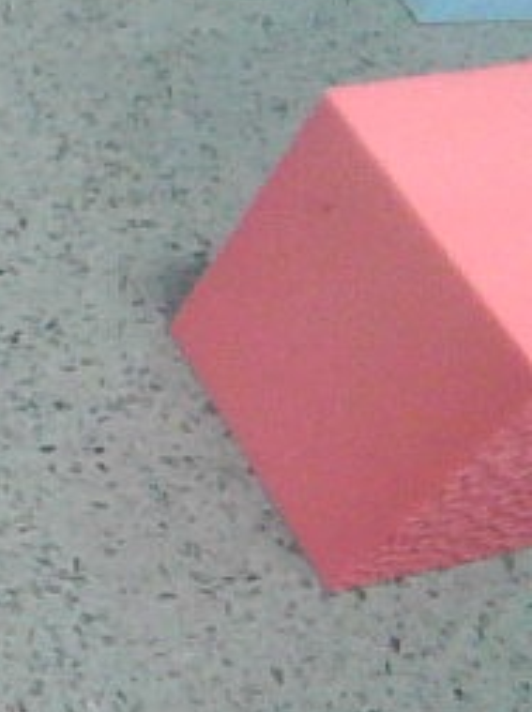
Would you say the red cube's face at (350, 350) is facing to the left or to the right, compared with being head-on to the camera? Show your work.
Normal (right, down, forward): [-0.77, 0.14, -0.63]
Result: To the left.
